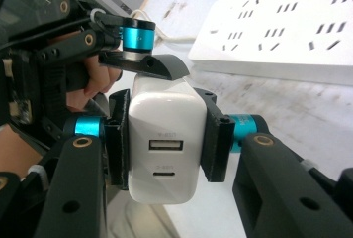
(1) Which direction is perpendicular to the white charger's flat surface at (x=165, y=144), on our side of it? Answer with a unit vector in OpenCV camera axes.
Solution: [0.16, 0.48, -0.86]
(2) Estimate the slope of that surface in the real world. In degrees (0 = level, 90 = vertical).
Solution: 73°
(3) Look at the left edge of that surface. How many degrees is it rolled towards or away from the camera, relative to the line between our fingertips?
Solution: towards the camera by 1°
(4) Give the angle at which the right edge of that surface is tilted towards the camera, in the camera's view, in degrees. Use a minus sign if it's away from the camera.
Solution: -8
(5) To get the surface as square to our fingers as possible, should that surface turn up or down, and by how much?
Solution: turn it up by 10°
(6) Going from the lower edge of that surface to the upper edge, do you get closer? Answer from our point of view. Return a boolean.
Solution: true
